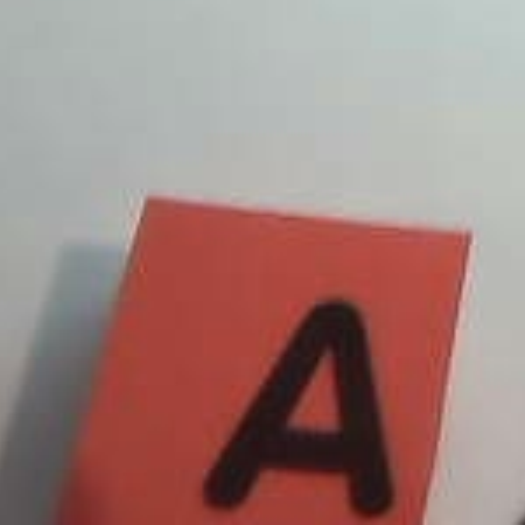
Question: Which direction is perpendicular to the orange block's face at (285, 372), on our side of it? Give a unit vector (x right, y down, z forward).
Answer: [0.05, -0.26, -0.97]

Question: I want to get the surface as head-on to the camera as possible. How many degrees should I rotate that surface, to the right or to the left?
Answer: Turn it 3 deg left

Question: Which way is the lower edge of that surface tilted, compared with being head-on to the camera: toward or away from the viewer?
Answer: Toward

